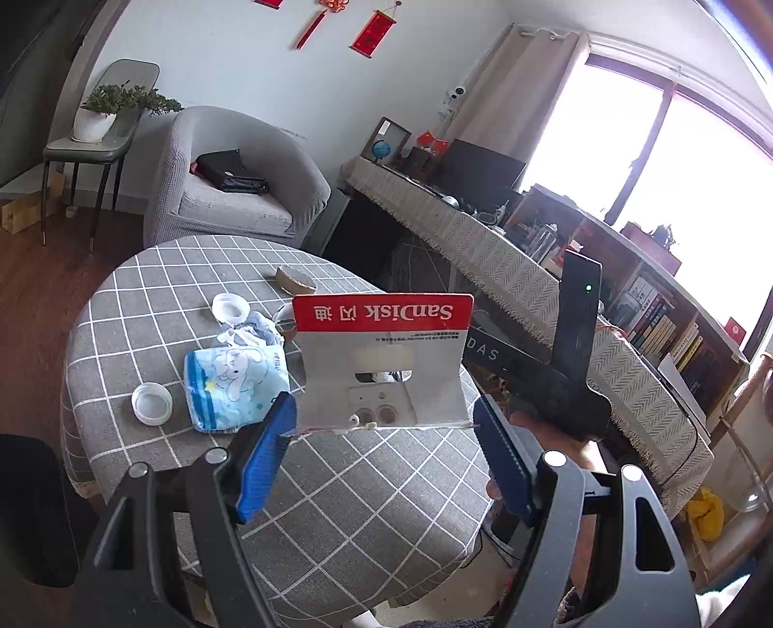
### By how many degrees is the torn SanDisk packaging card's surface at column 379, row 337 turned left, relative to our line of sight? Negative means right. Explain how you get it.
Normal (right, down, forward): [-0.01, 0.45, -0.89]
Result: 2

